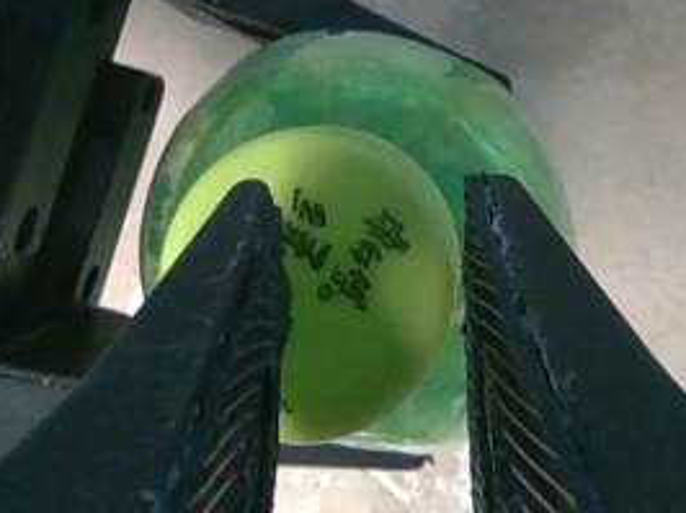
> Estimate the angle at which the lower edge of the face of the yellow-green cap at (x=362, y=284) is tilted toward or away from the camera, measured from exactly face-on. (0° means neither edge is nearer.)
8 degrees away from the camera.
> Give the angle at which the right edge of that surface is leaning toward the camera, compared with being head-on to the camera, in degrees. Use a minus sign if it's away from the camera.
1
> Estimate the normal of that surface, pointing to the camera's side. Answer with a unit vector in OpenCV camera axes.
x=-0.04, y=0.11, z=-0.99
